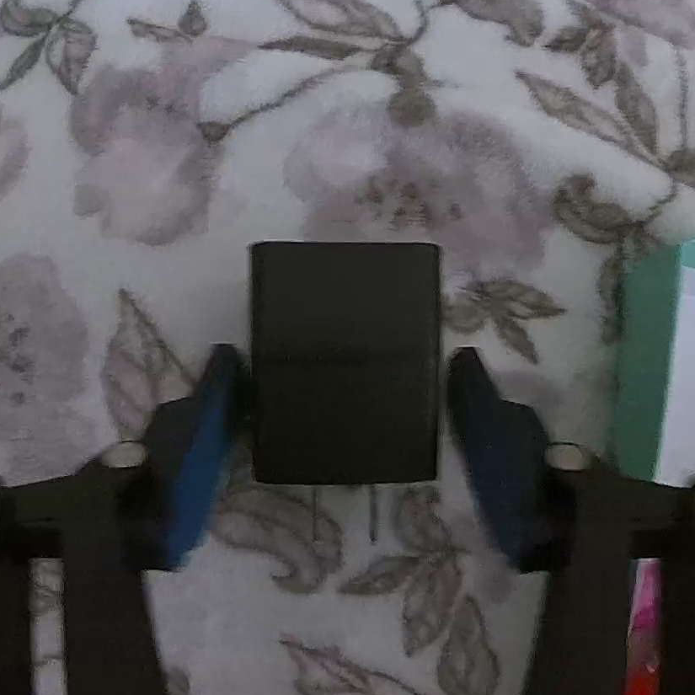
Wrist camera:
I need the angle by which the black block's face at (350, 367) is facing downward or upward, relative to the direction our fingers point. Up by 30°.
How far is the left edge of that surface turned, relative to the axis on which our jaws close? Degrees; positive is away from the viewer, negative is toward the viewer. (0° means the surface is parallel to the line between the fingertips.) -1
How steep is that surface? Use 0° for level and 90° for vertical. 9°.
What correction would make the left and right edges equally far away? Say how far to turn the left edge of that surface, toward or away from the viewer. Turn it away from the viewer by 2°.
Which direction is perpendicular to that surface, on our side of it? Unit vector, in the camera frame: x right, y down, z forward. (0.04, -0.03, -1.00)
